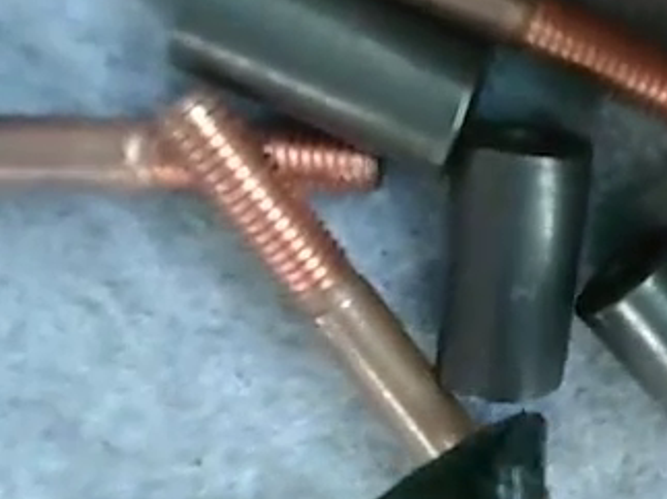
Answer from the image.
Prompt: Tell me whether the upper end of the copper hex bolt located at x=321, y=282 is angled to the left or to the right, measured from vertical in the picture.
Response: Left

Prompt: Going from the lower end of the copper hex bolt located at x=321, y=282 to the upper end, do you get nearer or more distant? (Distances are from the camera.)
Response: Nearer

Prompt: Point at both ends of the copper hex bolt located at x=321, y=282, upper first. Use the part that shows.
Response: x=181, y=100 and x=451, y=449

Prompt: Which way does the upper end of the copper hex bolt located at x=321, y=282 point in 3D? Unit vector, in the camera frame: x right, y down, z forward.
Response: (-0.56, -0.79, -0.25)

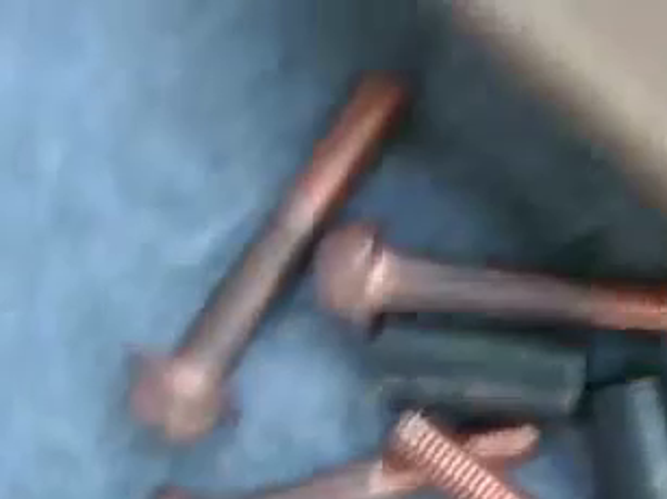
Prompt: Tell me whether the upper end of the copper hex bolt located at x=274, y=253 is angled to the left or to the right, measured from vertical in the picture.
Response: Right

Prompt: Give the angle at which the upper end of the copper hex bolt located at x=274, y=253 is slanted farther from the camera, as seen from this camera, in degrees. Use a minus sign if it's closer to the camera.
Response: -4

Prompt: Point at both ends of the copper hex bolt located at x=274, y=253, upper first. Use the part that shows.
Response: x=395, y=78 and x=151, y=430

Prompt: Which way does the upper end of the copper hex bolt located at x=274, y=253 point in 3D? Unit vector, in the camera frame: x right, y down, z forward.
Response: (0.57, -0.82, -0.04)

